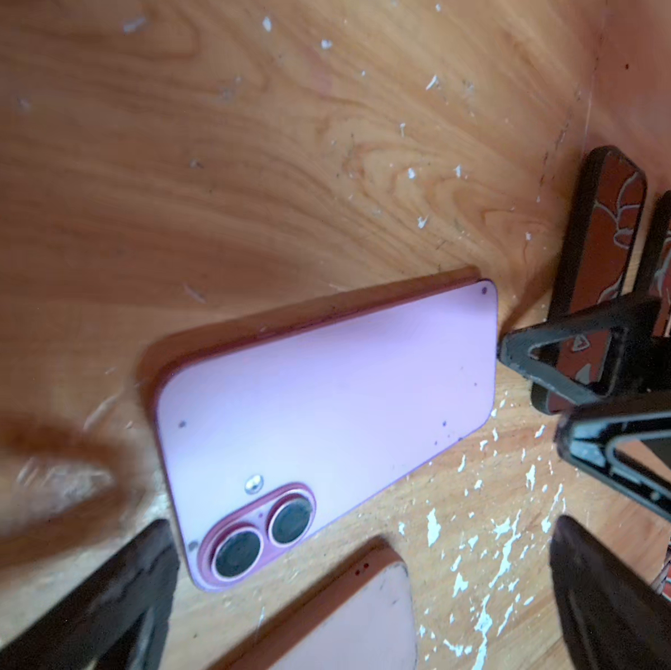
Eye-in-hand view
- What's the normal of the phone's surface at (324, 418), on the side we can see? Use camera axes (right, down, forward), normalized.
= x=0.56, y=0.21, z=-0.80
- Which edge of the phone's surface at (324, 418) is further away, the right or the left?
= the right edge
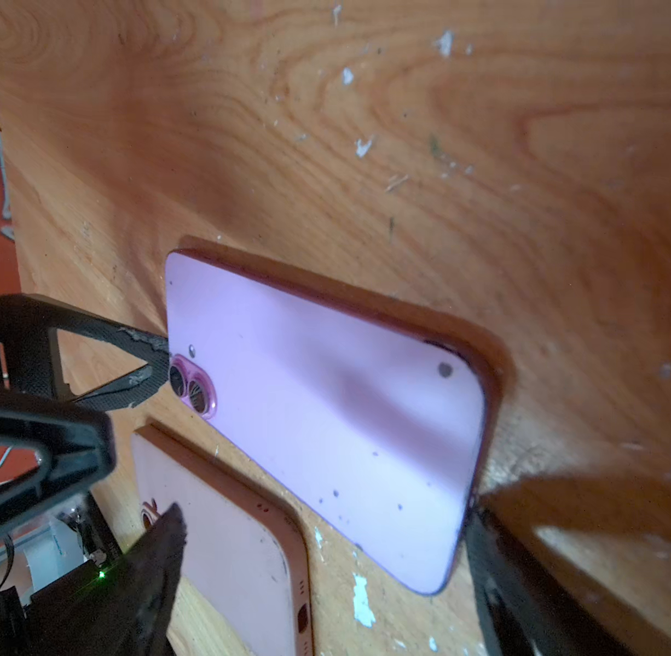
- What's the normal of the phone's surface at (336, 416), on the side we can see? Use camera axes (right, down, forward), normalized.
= x=-0.63, y=0.21, z=-0.75
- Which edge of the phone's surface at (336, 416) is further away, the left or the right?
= the left edge
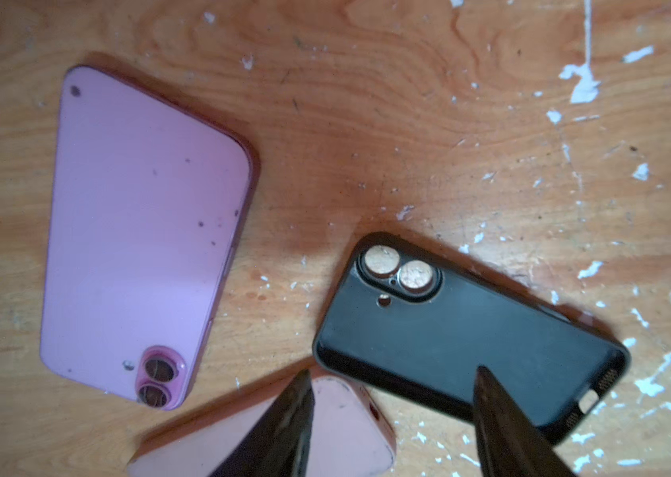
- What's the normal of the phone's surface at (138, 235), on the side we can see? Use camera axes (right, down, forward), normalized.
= x=-0.17, y=0.35, z=-0.92
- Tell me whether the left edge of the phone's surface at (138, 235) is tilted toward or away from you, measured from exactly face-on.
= away from me
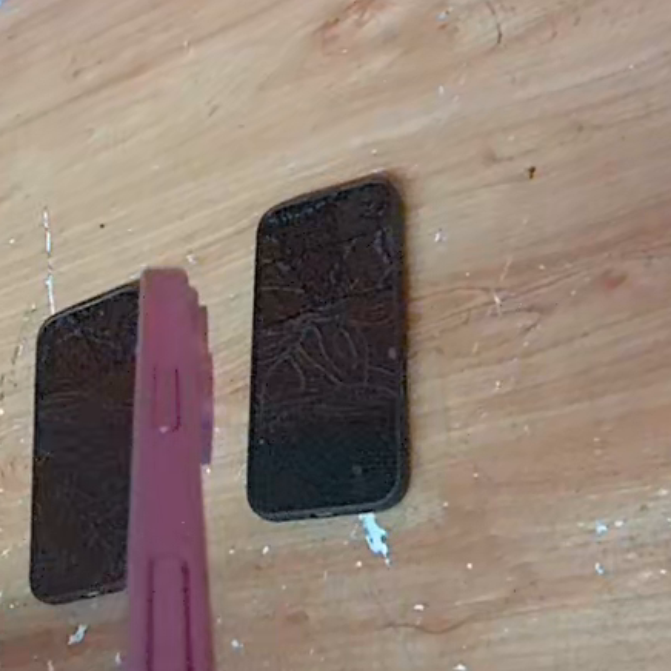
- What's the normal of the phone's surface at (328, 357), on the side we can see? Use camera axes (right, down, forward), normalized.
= x=-0.44, y=-0.38, z=-0.81
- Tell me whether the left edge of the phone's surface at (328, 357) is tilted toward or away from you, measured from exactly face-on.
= away from me
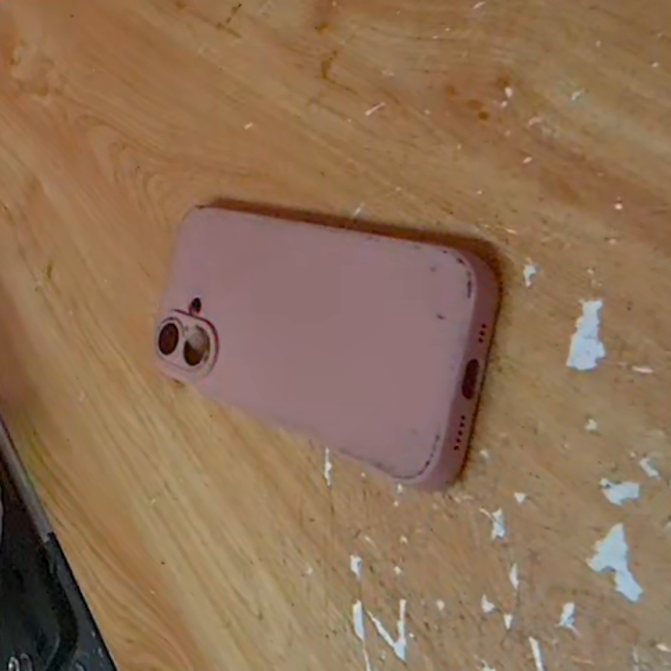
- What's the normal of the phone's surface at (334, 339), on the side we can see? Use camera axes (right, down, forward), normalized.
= x=-0.70, y=-0.18, z=-0.70
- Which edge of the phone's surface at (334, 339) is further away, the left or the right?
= the left edge
